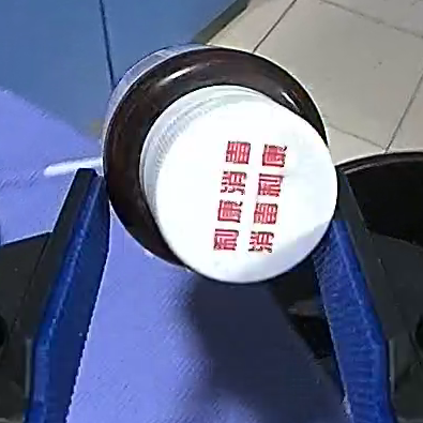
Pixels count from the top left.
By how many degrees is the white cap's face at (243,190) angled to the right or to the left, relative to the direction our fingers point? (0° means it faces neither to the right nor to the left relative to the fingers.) 8° to the right
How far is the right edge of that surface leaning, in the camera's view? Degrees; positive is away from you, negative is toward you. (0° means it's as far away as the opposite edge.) 11
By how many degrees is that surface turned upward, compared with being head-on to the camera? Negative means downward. -10
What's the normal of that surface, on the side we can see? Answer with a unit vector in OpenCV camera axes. [0.15, 0.21, -0.97]
